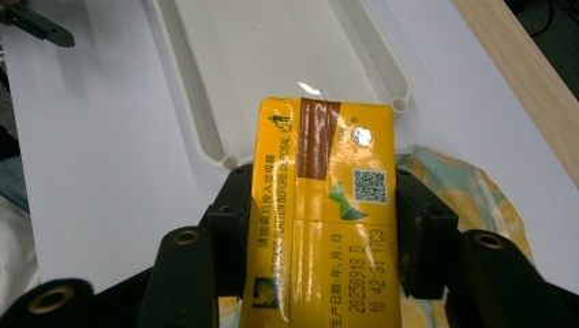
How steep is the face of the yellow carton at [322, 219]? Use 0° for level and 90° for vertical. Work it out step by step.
Normal (right, down, forward): [0.01, -0.31, -0.95]
Up: [0.04, -0.29, -0.96]
Result: 2°
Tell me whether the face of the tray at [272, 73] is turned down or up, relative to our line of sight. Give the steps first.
Normal (right, down, forward): [0.03, -0.31, -0.95]
Result: up
